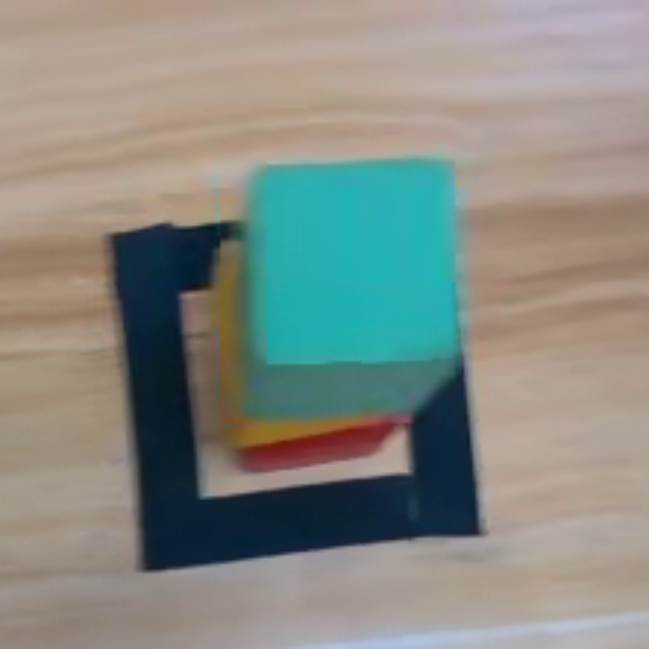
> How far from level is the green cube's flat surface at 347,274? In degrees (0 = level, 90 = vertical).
2°
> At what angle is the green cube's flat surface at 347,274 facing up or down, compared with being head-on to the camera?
20° up
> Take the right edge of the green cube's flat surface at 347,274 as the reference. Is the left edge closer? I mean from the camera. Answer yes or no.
yes
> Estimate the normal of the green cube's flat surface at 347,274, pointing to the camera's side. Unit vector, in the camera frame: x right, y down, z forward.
[0.15, -0.30, -0.94]
